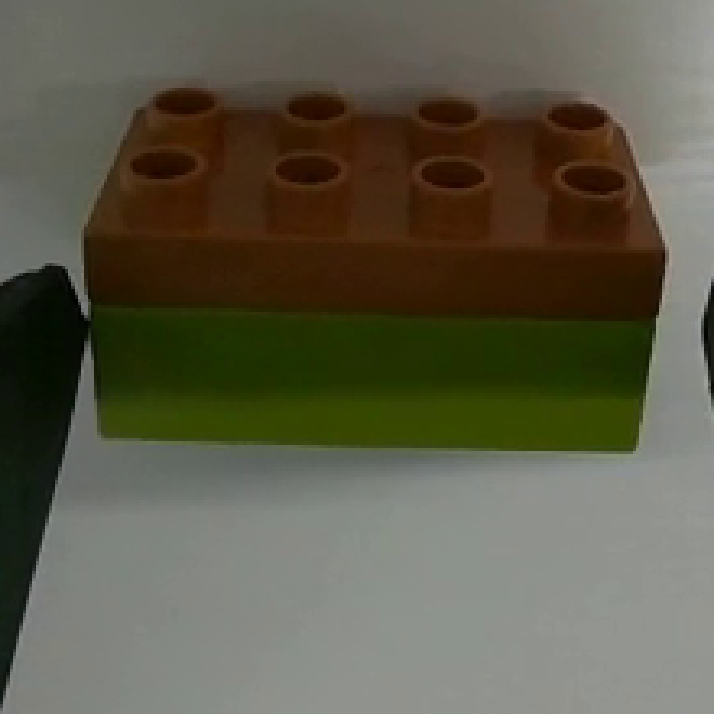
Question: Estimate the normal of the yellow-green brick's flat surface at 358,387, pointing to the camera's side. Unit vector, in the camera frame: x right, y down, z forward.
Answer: x=-0.05, y=0.58, z=-0.81

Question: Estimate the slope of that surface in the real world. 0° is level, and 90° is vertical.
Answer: 1 degree

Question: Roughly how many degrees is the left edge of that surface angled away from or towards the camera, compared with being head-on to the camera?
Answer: 3 degrees away

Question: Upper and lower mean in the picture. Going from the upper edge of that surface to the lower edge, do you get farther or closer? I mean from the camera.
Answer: farther

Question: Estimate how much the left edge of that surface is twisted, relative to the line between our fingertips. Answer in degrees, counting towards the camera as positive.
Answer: 0

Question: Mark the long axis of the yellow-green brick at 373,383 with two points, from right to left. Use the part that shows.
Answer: 653,392 and 87,373

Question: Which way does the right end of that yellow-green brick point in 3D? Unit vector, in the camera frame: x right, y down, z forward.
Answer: x=1.00, y=0.04, z=-0.03

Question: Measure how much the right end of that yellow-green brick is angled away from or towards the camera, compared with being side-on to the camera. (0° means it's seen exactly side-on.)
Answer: 1 degree towards

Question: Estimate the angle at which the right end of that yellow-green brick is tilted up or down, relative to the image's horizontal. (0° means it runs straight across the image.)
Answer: 2 degrees down

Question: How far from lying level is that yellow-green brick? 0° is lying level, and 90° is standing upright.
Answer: 1 degree

